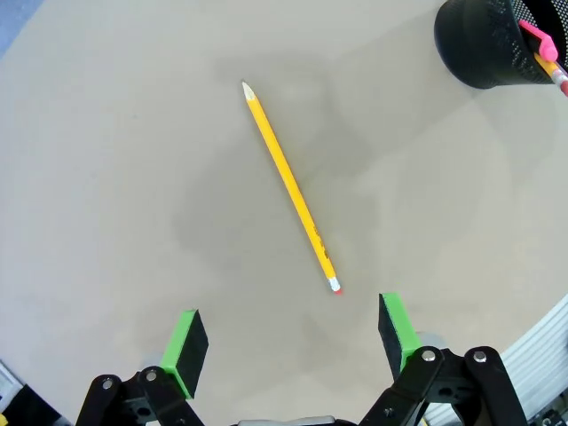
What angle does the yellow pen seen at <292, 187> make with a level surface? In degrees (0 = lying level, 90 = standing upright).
0 degrees

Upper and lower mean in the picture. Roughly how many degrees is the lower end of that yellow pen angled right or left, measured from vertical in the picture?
Right by 24 degrees

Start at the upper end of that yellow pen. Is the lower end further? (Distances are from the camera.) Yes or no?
Yes

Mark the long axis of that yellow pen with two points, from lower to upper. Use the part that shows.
<339, 294> and <243, 81>

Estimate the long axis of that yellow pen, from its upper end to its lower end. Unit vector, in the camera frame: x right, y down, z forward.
x=0.41, y=0.87, z=0.26

